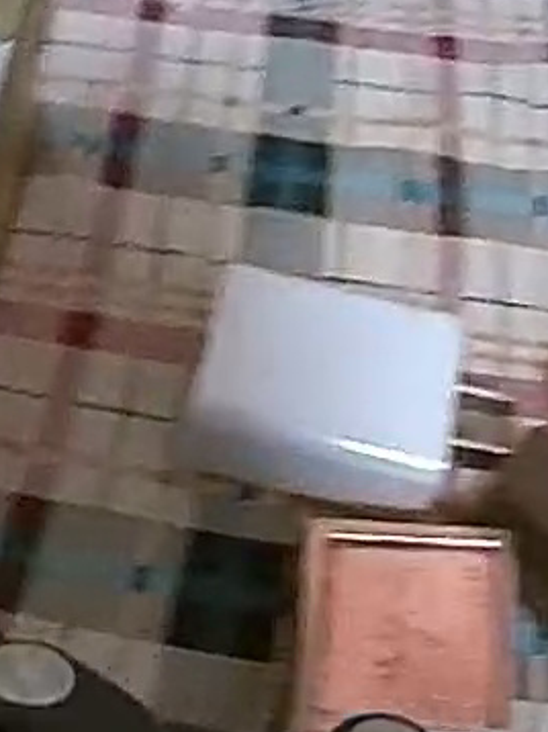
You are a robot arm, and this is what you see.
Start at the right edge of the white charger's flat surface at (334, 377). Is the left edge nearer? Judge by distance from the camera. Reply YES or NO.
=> YES
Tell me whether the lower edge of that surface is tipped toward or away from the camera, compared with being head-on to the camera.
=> Toward.
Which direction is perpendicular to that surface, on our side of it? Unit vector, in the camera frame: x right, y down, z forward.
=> (0.18, -0.53, -0.83)
